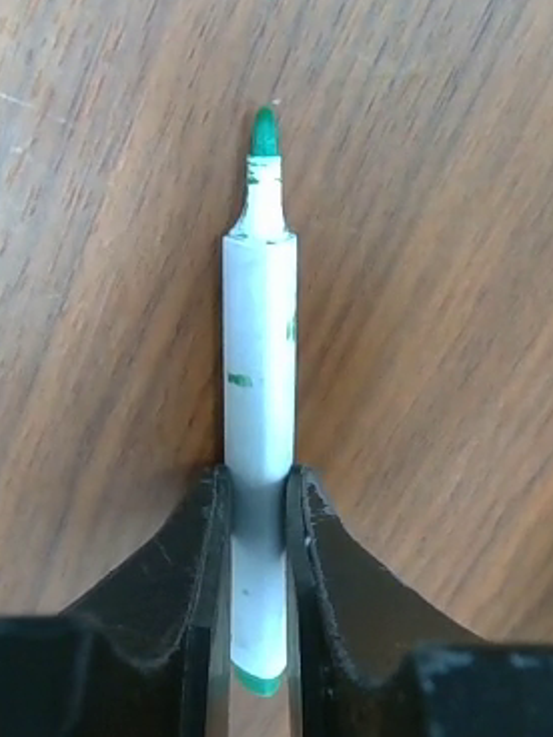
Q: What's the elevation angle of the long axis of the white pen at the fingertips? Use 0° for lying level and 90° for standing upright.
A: 5 degrees
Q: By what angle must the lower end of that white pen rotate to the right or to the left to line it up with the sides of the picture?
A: 0 degrees
